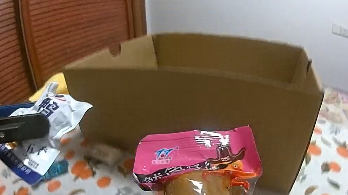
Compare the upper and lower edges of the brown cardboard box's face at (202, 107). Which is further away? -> lower
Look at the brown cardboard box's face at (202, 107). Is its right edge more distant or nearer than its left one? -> nearer
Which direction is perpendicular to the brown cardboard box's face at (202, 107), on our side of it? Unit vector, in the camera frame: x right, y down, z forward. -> x=-0.45, y=0.43, z=-0.78
